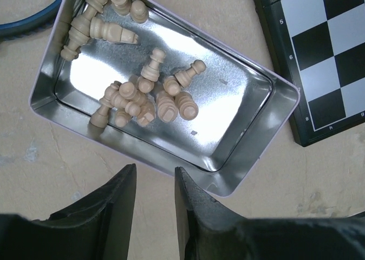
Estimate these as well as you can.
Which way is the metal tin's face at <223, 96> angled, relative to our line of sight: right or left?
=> right
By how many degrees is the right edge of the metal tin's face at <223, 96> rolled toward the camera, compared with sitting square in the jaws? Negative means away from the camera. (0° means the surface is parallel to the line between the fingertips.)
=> -2
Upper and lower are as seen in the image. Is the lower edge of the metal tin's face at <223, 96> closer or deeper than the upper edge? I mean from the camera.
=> deeper
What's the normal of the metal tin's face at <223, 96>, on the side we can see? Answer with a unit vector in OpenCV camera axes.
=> (0.10, 0.34, -0.94)
